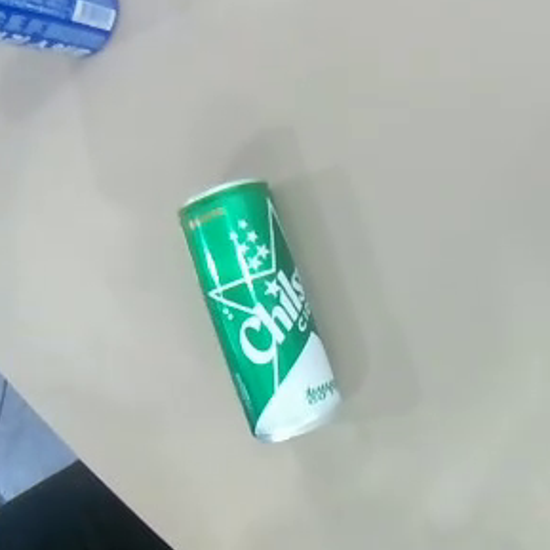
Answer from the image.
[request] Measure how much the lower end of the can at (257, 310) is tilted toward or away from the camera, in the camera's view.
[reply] toward by 3°
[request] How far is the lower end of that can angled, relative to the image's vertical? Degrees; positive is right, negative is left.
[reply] 17
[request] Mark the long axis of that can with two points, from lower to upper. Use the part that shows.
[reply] (297, 434) and (221, 185)
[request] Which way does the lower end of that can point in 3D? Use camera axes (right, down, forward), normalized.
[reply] [0.29, 0.95, -0.09]
